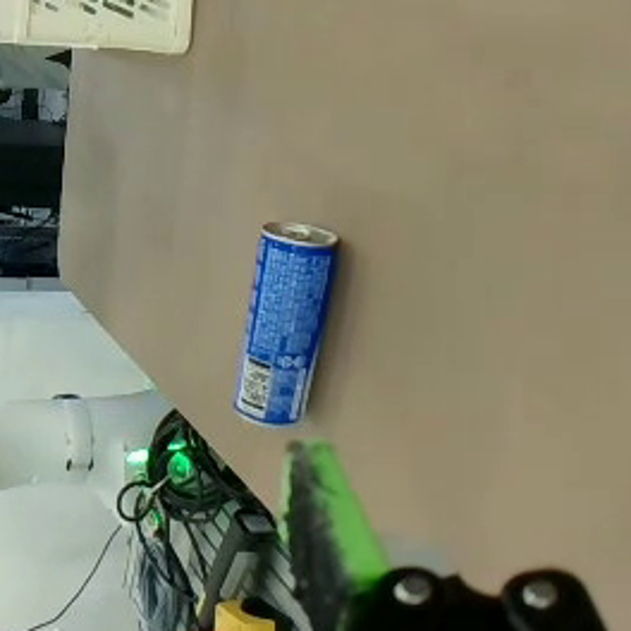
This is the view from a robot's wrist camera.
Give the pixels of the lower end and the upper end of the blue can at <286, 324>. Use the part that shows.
<265, 425> and <304, 224>
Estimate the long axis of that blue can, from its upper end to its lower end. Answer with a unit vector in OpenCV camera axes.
x=-0.19, y=0.93, z=0.32
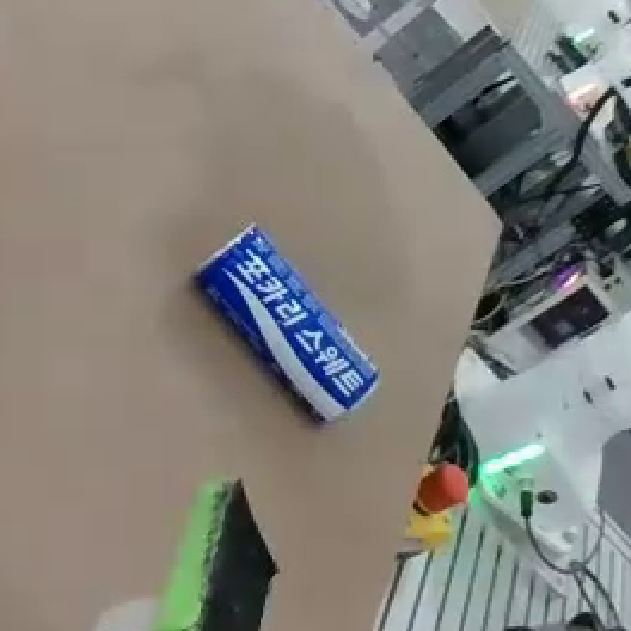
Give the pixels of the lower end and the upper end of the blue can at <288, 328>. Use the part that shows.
<355, 407> and <221, 248>
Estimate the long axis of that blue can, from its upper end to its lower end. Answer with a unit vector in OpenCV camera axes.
x=0.64, y=0.76, z=0.12
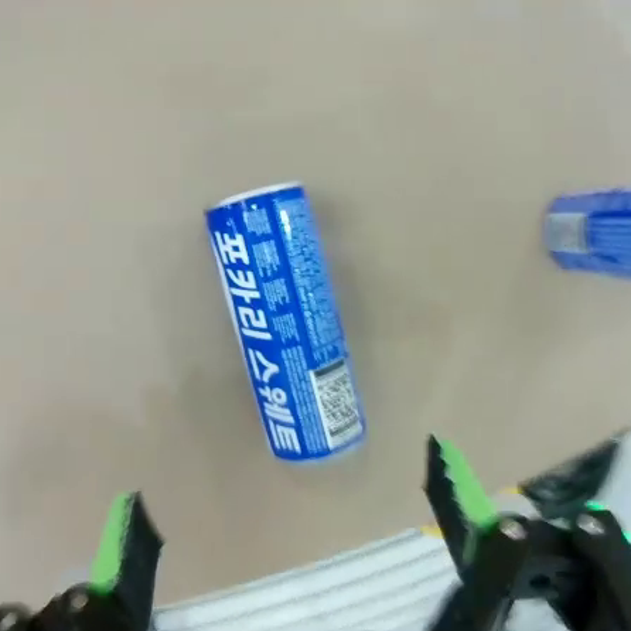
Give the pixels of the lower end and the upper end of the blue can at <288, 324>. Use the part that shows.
<323, 458> and <251, 190>
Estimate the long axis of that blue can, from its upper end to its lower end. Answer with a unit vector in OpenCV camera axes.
x=0.25, y=0.96, z=0.16
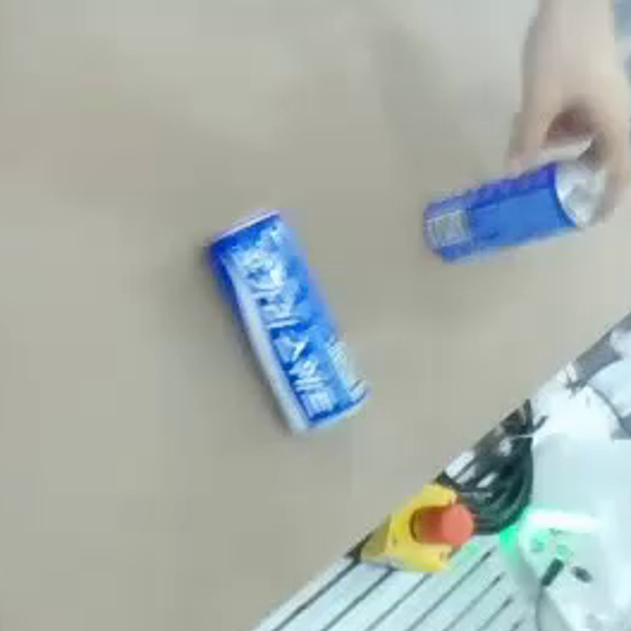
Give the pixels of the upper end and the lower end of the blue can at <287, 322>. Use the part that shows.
<244, 223> and <329, 421>
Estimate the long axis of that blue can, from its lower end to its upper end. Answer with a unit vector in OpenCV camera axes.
x=-0.38, y=-0.92, z=-0.09
